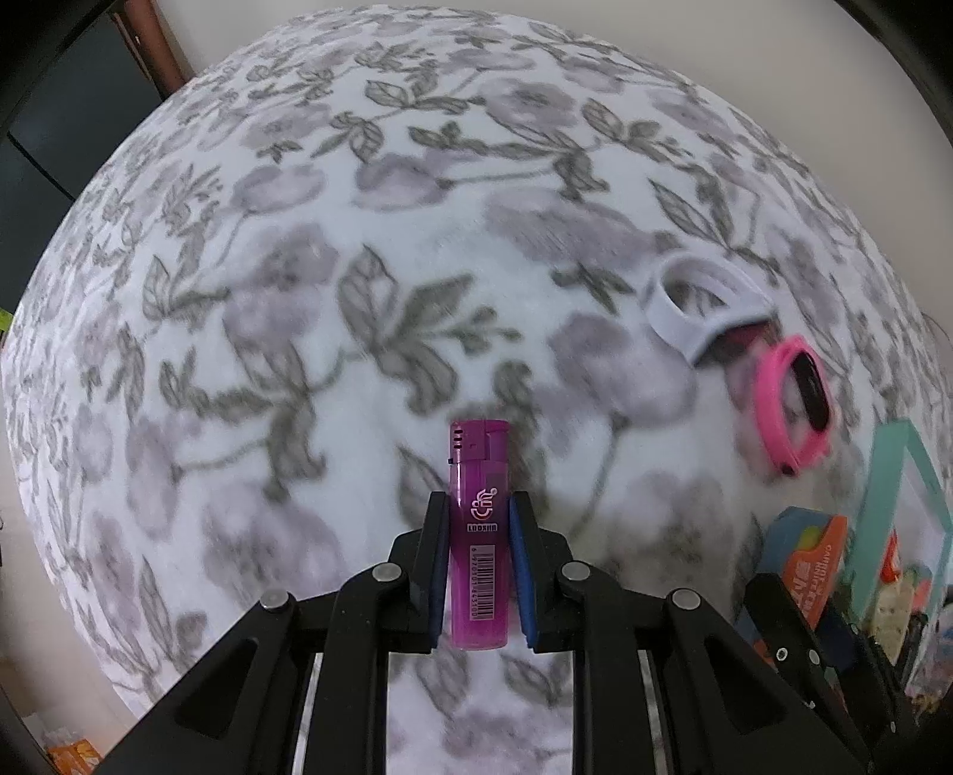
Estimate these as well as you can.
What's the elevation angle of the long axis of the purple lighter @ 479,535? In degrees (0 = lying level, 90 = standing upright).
1 deg
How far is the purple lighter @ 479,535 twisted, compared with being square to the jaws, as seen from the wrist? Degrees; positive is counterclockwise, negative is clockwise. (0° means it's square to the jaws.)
-2
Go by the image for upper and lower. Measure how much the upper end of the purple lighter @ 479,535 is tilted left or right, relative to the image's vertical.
right by 2 deg
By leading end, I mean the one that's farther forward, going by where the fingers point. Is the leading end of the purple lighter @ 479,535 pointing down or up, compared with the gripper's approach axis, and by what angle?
up by 63 deg
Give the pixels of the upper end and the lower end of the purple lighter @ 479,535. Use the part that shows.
482,419 and 475,649
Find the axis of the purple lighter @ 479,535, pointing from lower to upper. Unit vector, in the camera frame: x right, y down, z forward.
x=0.03, y=-0.96, z=0.27
